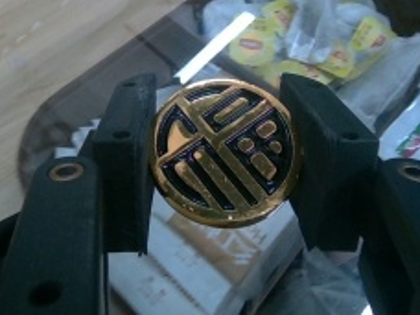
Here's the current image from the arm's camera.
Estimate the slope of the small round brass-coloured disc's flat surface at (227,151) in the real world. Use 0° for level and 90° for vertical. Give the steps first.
Normal (right, down, forward): (-0.02, -0.35, -0.94)
Up: (0.08, -0.47, -0.88)
Result: 10 degrees

